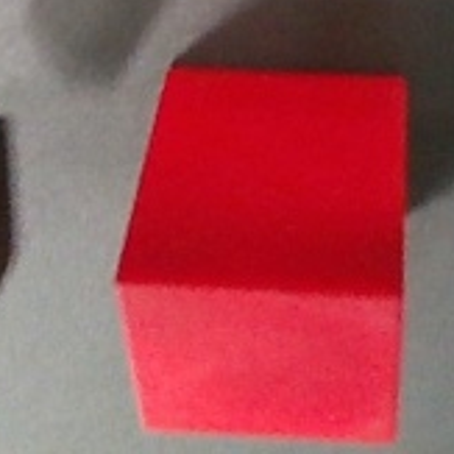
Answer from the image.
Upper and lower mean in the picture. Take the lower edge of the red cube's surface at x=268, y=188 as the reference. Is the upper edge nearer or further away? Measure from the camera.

Further away

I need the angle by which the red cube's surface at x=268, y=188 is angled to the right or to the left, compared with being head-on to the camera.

To the left by 4°

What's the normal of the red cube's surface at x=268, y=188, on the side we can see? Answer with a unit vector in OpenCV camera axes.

[-0.08, -0.57, -0.82]

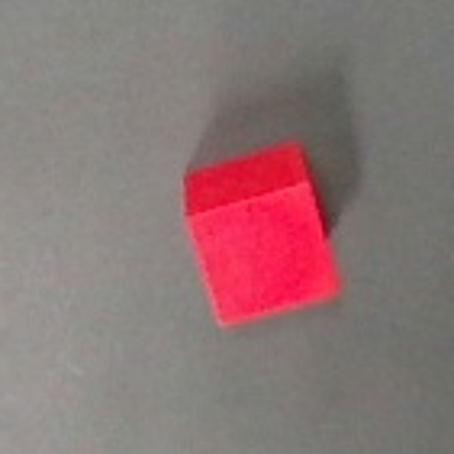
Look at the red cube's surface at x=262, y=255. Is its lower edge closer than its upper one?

No

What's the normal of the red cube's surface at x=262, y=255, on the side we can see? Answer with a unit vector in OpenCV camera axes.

[0.04, 0.38, -0.93]

